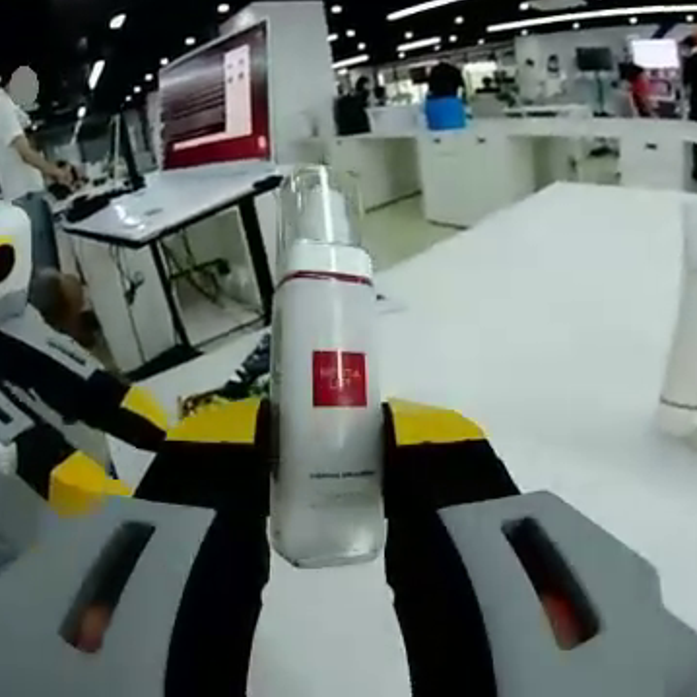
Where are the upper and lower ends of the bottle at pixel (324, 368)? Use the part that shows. (320, 167) and (329, 566)
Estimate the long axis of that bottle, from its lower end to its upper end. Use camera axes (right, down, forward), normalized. x=-0.04, y=-0.97, z=0.24
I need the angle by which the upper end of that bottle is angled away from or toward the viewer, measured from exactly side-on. 14° away from the viewer
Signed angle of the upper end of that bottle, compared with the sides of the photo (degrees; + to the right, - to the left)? -1
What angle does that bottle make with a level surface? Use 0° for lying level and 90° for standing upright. 43°
